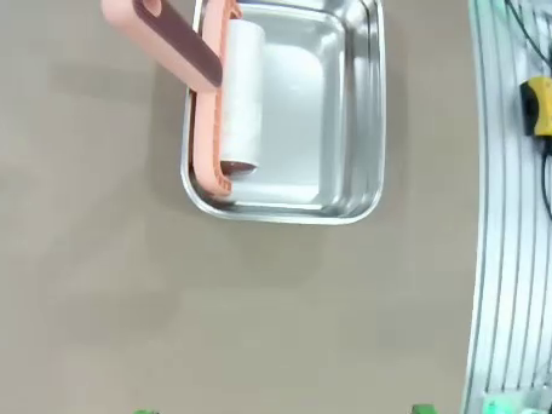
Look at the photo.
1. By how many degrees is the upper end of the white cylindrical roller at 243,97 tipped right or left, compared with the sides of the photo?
3 deg right
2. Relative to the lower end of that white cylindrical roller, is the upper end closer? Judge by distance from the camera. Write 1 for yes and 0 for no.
0
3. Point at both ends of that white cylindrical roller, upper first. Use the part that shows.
247,20 and 239,174
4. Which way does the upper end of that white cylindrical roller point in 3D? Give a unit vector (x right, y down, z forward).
x=0.03, y=-1.00, z=0.09
